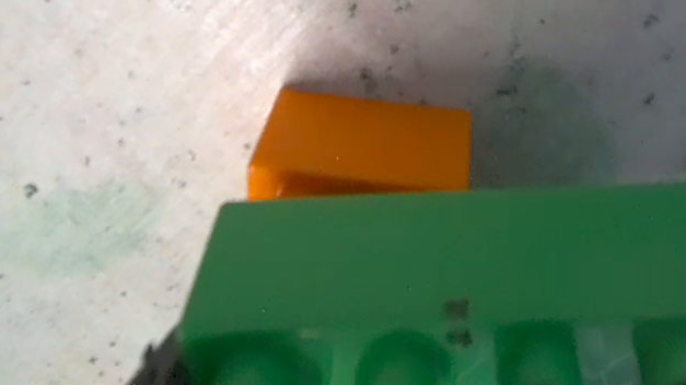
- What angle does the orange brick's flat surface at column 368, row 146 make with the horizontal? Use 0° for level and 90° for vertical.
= 90°
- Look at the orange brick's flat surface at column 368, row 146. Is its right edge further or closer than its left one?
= further
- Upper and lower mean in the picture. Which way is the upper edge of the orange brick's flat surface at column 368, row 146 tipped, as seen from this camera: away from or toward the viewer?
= away
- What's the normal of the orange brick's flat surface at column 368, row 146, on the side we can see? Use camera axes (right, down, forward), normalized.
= [0.07, -0.76, -0.65]
